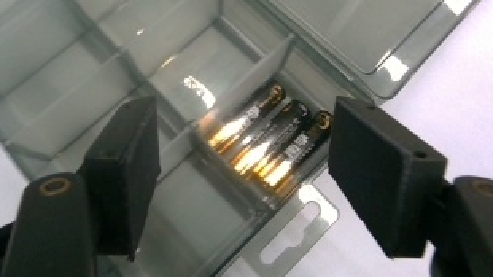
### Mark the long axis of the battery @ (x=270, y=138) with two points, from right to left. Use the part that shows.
(x=306, y=107) and (x=233, y=167)

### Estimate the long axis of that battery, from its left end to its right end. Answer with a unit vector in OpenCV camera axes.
[0.77, -0.62, 0.15]

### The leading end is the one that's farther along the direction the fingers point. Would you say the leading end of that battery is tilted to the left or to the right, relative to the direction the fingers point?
Right

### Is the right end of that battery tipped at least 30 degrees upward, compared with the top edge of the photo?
Yes

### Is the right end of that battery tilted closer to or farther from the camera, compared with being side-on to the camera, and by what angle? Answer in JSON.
{"direction": "farther", "degrees": 12}

